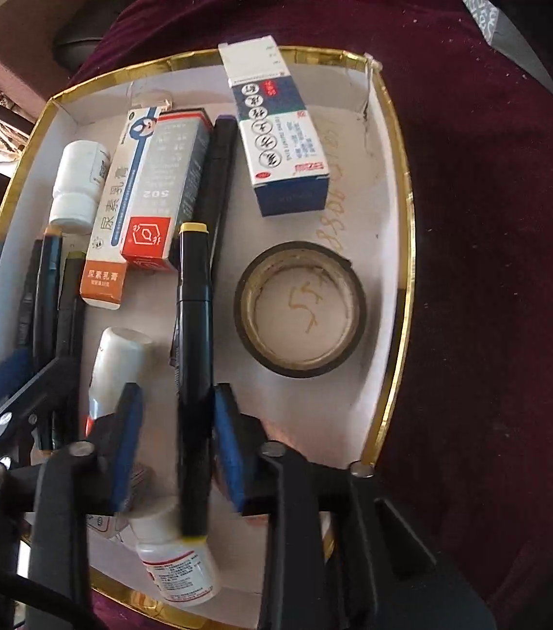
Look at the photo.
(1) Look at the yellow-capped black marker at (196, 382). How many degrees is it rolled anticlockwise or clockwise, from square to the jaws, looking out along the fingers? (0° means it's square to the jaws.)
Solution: 0 degrees
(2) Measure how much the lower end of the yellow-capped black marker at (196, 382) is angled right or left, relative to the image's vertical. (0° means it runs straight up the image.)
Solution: 0 degrees
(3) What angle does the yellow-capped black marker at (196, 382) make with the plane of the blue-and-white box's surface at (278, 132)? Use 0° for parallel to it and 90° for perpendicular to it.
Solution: 1 degree
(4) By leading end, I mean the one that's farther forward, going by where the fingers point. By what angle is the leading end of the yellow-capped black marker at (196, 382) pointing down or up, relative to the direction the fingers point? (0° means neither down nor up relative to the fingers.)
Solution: 68 degrees up
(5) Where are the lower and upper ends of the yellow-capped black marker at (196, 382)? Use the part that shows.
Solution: (194, 540) and (194, 221)
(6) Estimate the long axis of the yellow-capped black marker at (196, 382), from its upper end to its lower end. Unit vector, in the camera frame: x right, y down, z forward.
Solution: x=0.04, y=0.99, z=-0.15
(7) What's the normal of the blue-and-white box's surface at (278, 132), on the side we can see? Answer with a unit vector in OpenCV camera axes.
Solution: x=-0.09, y=-0.13, z=-0.99
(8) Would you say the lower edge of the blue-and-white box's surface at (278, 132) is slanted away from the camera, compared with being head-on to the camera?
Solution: Nope
